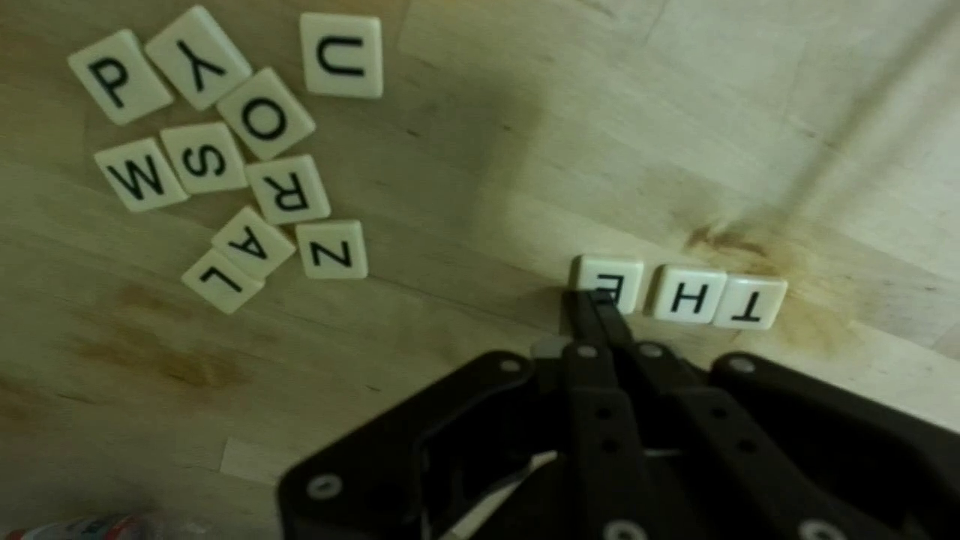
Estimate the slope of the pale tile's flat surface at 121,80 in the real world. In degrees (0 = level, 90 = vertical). 1 degree
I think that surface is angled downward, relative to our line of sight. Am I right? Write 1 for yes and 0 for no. 1
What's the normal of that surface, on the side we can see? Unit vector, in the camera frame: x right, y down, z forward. [-0.02, 0.52, -0.85]
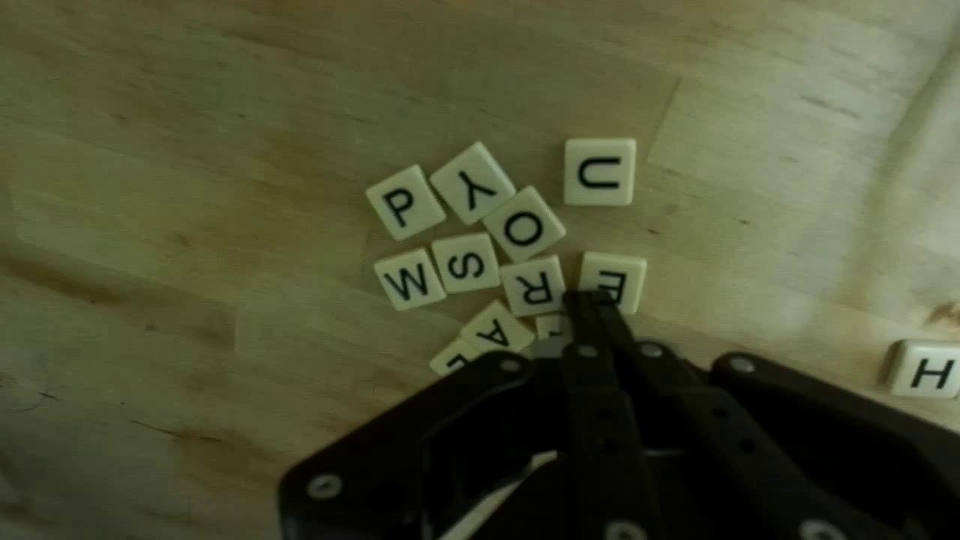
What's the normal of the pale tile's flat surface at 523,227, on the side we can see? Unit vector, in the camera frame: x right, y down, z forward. [-0.14, 0.47, -0.87]
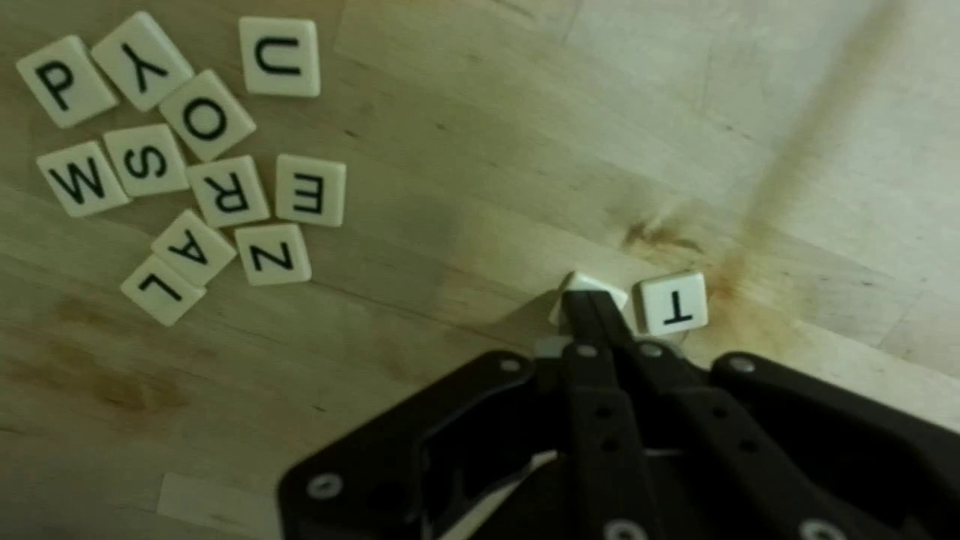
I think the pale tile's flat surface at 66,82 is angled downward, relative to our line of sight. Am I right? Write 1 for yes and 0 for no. 1
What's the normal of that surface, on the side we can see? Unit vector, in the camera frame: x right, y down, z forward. [0.01, 0.40, -0.92]
